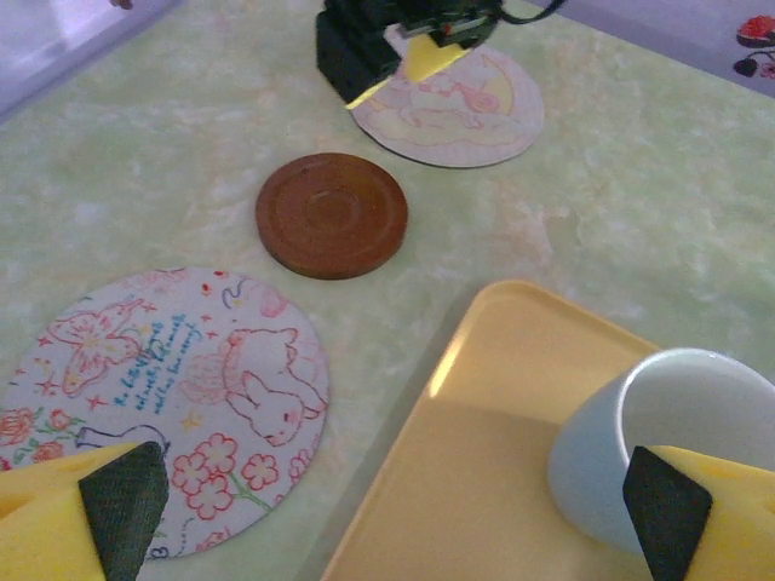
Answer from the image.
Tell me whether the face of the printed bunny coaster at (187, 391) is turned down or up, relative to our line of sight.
up
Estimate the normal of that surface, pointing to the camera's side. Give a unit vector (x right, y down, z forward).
(0.08, -0.49, -0.87)
